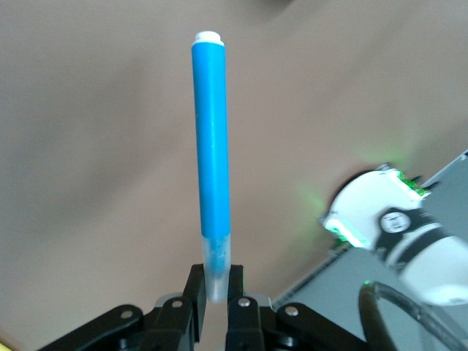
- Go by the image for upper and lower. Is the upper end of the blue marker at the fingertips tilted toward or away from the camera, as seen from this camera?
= Toward the camera
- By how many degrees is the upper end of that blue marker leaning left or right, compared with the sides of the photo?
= 2° left
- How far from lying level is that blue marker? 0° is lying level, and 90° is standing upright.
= 21°
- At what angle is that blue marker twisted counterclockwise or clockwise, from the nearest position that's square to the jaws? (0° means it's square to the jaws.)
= 0°
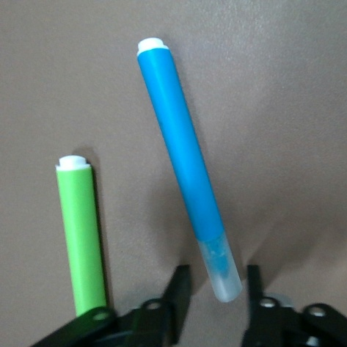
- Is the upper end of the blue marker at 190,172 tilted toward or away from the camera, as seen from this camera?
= Toward the camera
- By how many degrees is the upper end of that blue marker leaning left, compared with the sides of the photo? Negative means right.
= 17
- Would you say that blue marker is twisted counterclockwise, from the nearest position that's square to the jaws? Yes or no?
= Yes
